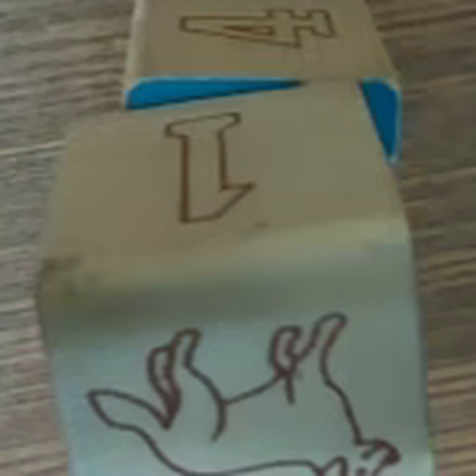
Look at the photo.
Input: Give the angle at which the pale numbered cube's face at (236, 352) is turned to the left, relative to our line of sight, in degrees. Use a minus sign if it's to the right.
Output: -2
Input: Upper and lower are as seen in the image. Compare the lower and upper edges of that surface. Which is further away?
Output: lower
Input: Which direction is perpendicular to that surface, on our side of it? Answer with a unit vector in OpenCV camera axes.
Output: [0.03, 0.45, -0.89]
